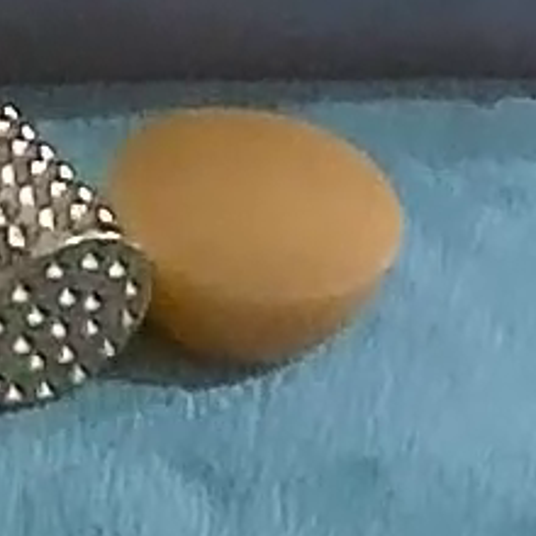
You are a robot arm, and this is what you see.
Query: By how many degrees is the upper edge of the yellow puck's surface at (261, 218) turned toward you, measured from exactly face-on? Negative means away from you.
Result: -48
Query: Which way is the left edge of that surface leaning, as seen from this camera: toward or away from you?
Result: Toward me.
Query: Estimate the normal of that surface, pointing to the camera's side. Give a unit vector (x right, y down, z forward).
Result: x=0.21, y=-0.70, z=-0.68
